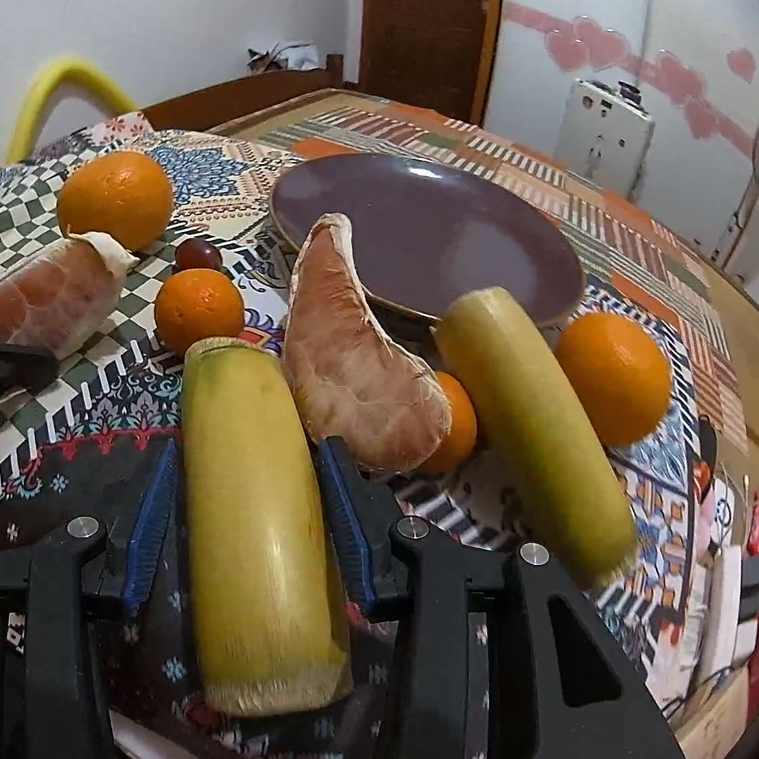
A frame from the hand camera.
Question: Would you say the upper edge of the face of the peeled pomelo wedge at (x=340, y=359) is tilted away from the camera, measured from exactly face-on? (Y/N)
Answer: Y

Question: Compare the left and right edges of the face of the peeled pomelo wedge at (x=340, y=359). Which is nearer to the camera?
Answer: Right

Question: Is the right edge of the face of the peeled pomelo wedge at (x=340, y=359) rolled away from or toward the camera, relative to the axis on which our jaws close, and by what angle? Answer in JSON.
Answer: {"direction": "toward", "degrees": 45}

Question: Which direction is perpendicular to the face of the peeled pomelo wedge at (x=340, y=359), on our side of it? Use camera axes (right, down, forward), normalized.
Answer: [-0.45, -0.27, -0.85]

